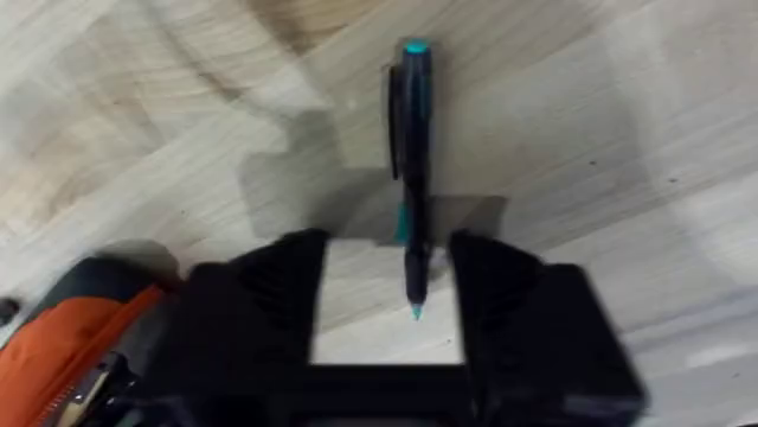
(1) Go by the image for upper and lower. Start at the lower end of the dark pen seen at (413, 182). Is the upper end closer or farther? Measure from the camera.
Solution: closer
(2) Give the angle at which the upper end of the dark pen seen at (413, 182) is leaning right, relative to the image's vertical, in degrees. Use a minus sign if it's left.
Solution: -4
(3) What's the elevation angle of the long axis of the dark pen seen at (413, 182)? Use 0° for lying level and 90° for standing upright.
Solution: 1°
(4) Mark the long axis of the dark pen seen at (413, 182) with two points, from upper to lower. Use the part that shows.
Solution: (403, 40) and (422, 319)
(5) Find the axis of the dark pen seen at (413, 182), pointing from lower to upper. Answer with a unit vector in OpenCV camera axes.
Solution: (-0.10, -0.77, -0.63)
